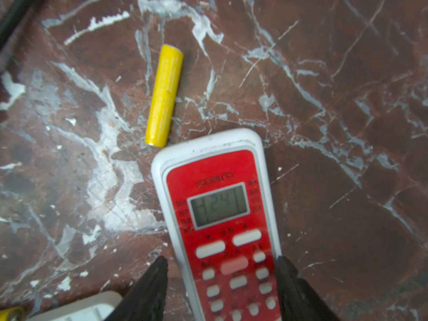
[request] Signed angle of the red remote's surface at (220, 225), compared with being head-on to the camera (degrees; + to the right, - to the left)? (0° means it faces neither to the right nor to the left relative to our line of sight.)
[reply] 7
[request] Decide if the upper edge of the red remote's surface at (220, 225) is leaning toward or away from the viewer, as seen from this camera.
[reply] Toward the viewer
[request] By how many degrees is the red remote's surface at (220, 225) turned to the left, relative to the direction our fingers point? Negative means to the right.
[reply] -6
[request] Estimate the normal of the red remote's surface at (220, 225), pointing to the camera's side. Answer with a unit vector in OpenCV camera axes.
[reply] x=0.08, y=0.15, z=-0.99
